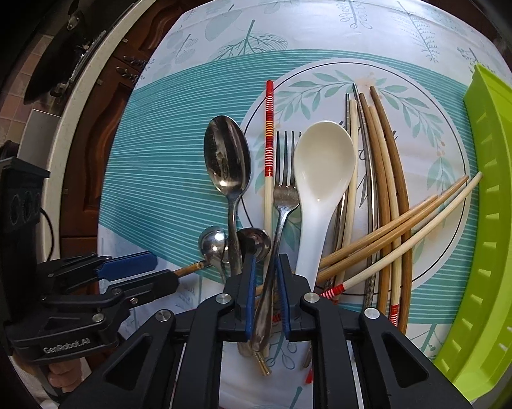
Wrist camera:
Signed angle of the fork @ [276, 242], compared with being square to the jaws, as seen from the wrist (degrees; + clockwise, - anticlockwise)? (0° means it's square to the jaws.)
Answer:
10
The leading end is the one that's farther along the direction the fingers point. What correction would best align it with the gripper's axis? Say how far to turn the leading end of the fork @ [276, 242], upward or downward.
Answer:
Turn it 65 degrees down
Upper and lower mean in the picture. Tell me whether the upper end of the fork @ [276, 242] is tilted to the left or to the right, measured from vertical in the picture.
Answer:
Right
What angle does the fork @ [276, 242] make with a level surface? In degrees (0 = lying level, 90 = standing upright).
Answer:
10 degrees
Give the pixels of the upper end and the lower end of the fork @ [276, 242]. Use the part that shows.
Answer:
[291, 131] and [257, 351]
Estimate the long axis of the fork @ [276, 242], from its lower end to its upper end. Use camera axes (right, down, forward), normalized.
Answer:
(0.16, -0.96, 0.21)
